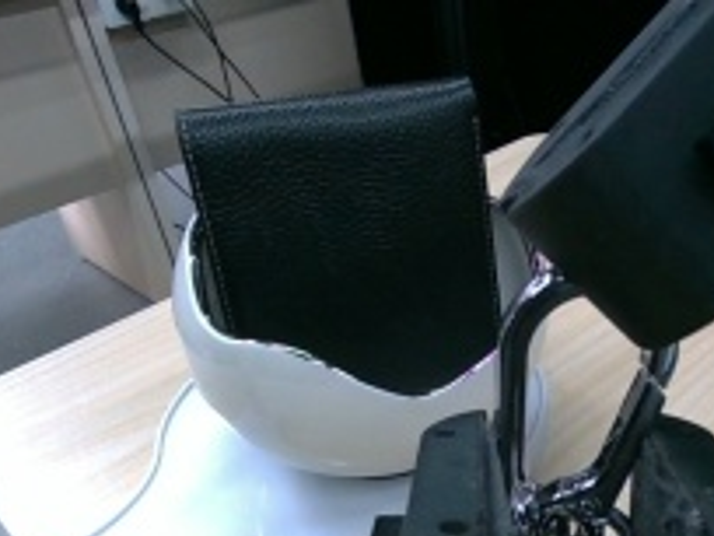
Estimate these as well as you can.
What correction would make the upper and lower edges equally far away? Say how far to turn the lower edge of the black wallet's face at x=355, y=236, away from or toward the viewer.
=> Turn it toward the viewer by 6 deg.
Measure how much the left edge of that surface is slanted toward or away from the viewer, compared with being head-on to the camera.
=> Toward the viewer by 5 deg.
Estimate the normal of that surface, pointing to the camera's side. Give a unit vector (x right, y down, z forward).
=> (0.09, 0.14, -0.98)
